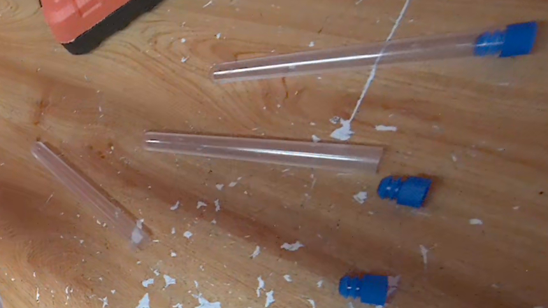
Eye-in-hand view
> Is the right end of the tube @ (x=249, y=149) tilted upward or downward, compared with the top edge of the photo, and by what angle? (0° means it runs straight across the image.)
5 degrees downward
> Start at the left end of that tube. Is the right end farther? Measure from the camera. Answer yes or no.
no
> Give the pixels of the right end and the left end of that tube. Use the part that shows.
(x=380, y=161) and (x=144, y=140)
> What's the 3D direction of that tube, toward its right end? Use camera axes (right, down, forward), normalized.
x=0.97, y=0.17, z=-0.18
